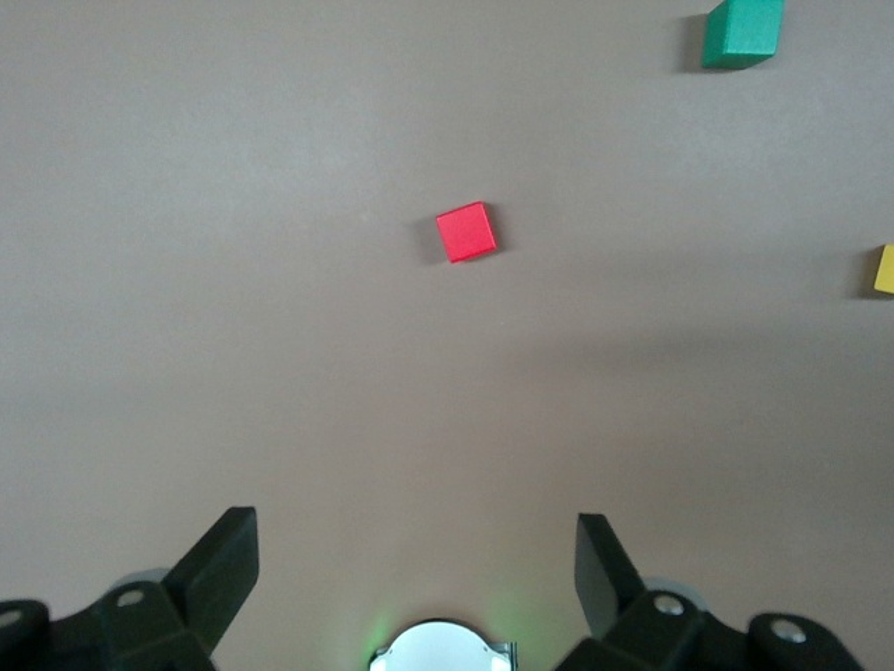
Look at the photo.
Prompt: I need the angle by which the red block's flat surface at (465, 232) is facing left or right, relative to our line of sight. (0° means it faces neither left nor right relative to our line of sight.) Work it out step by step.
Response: Normal (right, down, forward): x=-0.09, y=0.22, z=-0.97
Result: 3 degrees left.

